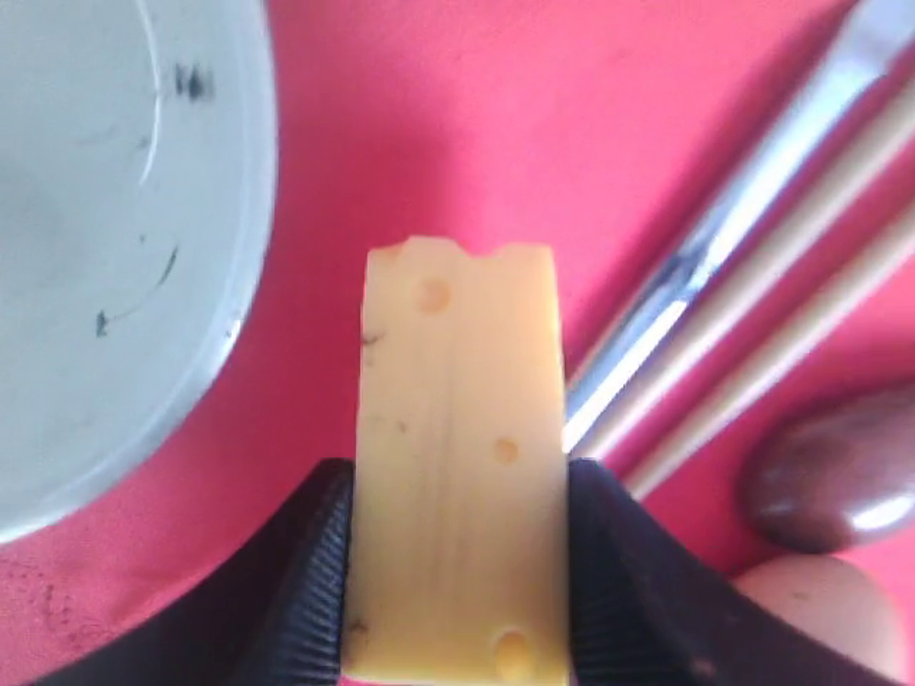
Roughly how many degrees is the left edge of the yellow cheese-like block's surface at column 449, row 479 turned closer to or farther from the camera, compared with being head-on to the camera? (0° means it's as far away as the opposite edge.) closer to the camera by 1 deg
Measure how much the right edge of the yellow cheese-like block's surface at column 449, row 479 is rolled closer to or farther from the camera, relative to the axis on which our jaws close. closer to the camera by 1 deg
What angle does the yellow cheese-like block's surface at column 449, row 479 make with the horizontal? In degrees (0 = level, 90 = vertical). 43 deg
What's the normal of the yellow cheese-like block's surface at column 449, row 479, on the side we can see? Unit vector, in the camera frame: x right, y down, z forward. (0.02, -0.29, -0.96)
